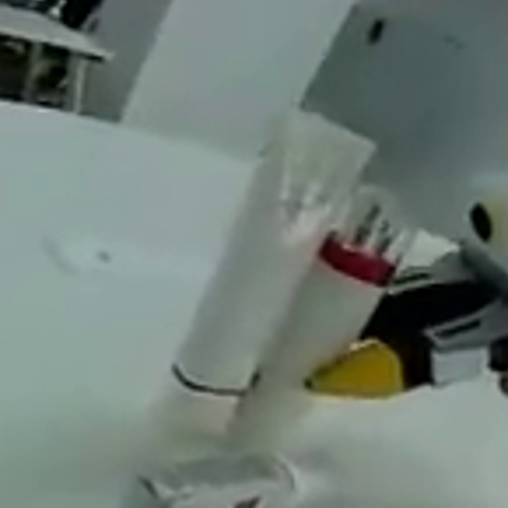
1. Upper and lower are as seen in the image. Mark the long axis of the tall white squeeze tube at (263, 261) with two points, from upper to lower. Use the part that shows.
(332, 123) and (196, 402)
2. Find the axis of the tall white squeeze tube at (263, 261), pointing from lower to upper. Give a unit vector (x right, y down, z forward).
[0.41, -0.88, -0.24]
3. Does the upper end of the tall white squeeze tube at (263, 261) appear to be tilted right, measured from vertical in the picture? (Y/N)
Y
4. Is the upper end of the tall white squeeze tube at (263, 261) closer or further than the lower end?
closer
